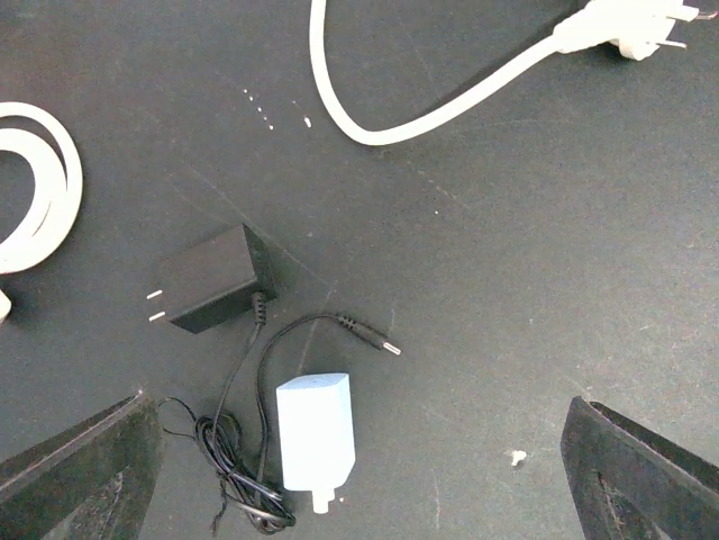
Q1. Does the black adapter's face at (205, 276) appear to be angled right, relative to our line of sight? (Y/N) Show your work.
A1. Normal (right, down, forward): (-0.24, -0.32, -0.92)
Result: N

